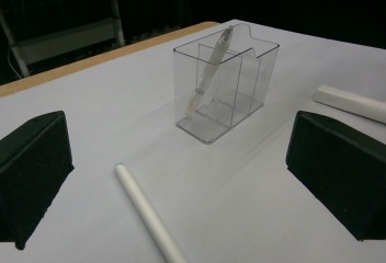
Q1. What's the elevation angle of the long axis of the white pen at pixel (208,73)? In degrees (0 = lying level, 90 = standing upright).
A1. 68°.

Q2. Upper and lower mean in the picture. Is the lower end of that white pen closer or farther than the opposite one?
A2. Farther.

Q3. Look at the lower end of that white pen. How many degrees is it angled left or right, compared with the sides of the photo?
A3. Left by 26°.

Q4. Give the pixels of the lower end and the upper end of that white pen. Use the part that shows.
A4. (187,116) and (231,26)

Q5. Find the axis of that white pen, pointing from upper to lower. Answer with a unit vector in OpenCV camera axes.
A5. [-0.31, 0.56, 0.76]

